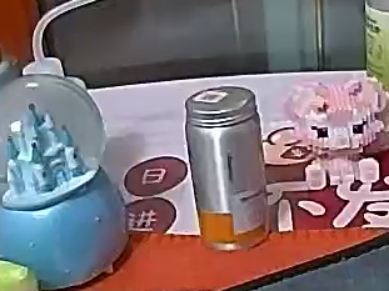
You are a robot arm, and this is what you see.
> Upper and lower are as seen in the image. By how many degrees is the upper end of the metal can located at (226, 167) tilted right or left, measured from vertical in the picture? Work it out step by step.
Ends: upper (219, 86); lower (234, 249)
Result: 5 degrees left
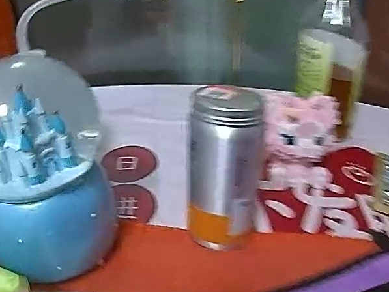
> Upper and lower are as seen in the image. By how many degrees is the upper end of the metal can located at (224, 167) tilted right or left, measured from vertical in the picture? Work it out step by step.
Ends: upper (224, 85); lower (220, 250)
Result: 1 degree right
